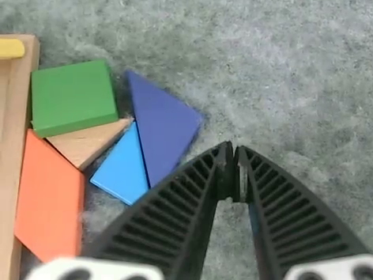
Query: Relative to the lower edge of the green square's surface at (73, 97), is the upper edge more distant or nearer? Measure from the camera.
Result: More distant.
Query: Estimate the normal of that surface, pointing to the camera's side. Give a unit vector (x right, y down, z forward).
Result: (0.03, -0.35, -0.94)
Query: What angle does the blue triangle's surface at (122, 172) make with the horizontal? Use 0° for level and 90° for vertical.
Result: 3°.
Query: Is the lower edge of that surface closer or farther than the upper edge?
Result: Closer.
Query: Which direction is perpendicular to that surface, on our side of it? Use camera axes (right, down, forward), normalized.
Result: (0.05, -0.22, -0.97)
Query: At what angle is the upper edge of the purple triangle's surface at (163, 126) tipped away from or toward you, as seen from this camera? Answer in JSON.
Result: {"direction": "away", "degrees": 15}
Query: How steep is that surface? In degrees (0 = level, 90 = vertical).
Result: 1°.
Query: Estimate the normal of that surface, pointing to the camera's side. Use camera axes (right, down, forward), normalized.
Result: (0.03, -0.23, -0.97)
